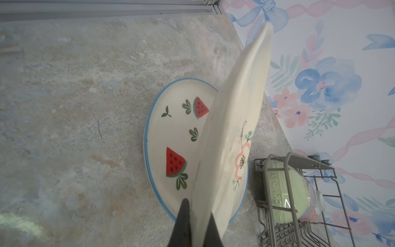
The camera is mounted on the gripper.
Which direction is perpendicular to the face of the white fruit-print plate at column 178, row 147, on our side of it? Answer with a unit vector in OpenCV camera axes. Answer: x=0.69, y=-0.26, z=-0.67
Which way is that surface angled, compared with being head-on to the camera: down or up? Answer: up
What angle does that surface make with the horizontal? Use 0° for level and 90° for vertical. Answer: 4 deg
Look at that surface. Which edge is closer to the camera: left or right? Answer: left
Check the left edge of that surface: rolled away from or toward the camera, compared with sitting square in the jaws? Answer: toward
